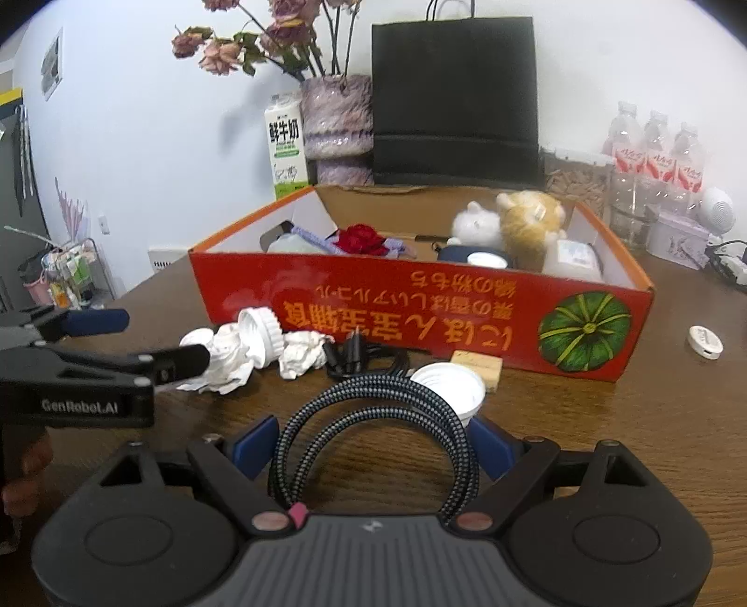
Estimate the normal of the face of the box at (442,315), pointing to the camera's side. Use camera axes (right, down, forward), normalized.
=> x=-0.31, y=0.52, z=-0.80
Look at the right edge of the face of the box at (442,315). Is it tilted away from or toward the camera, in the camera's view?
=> Toward the camera
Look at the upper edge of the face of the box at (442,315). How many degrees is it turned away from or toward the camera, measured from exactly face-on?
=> Toward the camera by 34 degrees
